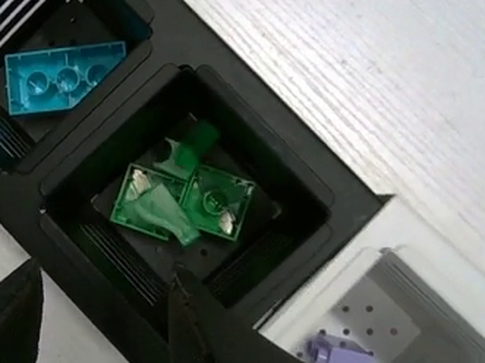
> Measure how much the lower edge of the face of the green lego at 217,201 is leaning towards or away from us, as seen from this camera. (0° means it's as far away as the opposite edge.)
2 deg towards us.
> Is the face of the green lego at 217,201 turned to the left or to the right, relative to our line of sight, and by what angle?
0 deg.
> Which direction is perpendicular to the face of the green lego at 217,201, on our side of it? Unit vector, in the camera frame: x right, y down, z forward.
x=0.03, y=-0.07, z=-1.00
